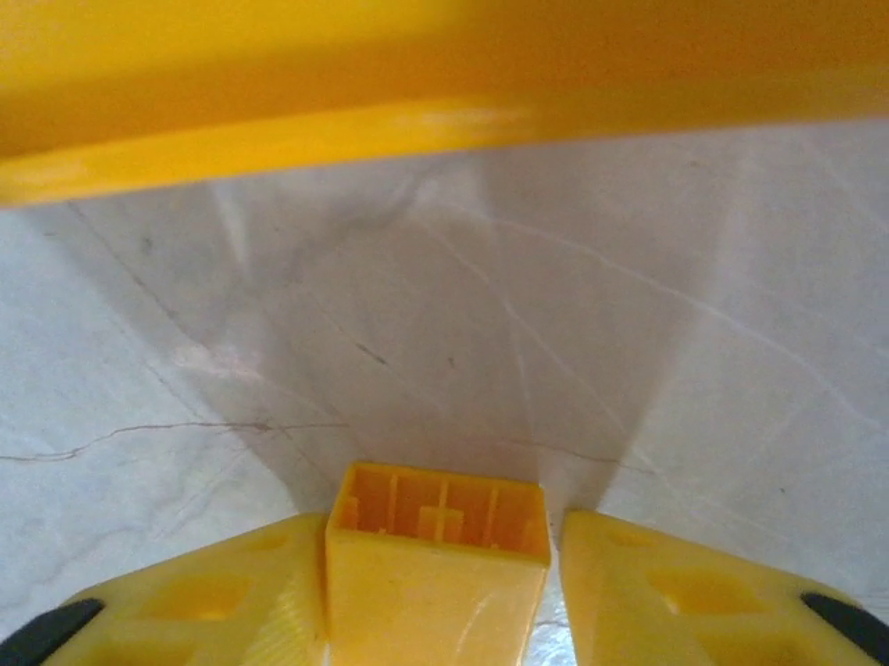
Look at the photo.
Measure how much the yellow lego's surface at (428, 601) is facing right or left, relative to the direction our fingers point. left by 4 deg
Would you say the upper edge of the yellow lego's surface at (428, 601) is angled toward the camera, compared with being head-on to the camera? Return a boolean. true
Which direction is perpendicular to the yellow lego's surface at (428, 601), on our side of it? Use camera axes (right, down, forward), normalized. x=-0.06, y=0.37, z=-0.92
